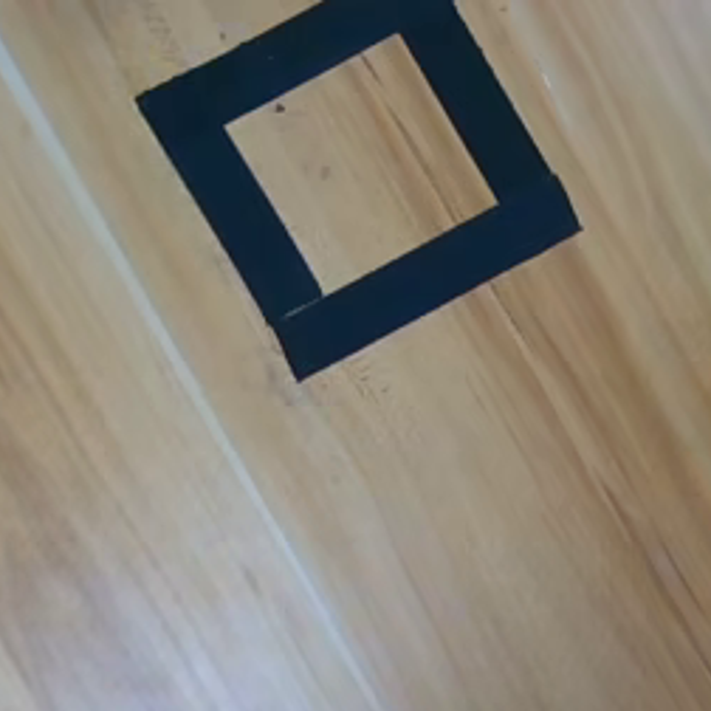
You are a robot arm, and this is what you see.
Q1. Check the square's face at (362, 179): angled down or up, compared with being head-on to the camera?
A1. up

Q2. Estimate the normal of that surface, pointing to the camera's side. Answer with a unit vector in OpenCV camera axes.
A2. (-0.04, -0.29, -0.96)

